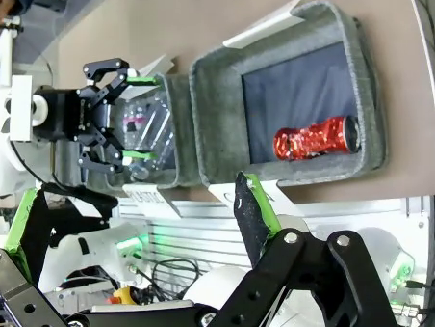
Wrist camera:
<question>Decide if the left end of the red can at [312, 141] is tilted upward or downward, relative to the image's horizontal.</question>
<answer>down</answer>
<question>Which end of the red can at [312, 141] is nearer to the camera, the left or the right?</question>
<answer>right</answer>
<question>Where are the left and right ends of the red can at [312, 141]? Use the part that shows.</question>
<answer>[273, 149] and [350, 132]</answer>
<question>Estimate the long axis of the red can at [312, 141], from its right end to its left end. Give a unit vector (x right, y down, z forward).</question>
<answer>(-0.68, 0.11, 0.73)</answer>
